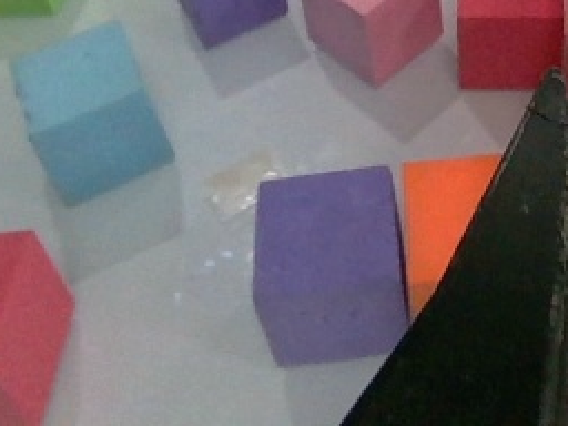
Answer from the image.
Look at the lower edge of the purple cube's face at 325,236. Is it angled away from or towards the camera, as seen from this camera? Towards the camera
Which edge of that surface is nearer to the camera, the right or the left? The right edge
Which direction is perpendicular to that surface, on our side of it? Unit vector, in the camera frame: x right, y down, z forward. [-0.19, -0.60, -0.78]
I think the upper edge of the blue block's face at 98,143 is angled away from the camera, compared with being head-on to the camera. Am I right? No
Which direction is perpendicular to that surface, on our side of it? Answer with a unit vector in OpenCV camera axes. [0.41, 0.71, -0.58]
